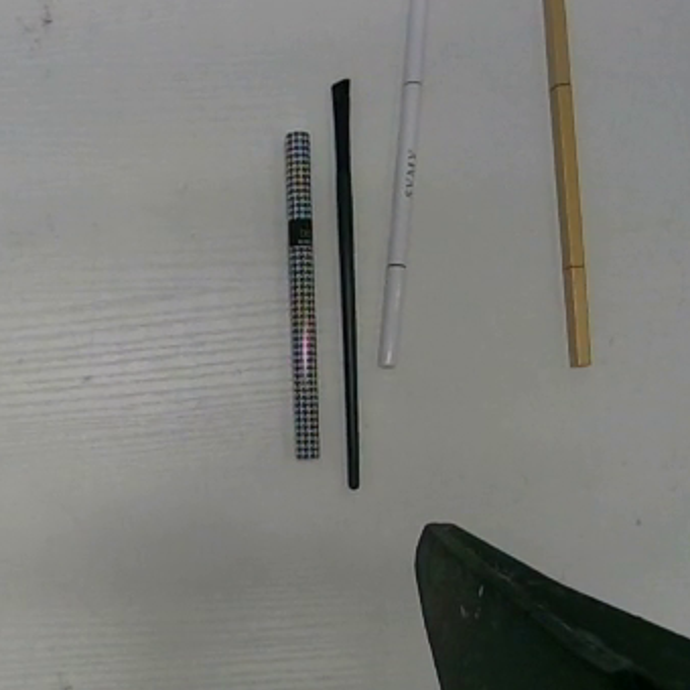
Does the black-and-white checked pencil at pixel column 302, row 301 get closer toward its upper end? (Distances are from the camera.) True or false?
false

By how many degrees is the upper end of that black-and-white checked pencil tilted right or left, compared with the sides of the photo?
2° left

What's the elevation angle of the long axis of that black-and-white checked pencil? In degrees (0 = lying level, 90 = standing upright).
1°

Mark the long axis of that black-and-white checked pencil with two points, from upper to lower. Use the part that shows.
column 296, row 132 and column 307, row 459

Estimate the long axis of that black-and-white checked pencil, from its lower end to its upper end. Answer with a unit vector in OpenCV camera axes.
x=-0.04, y=-0.99, z=0.10

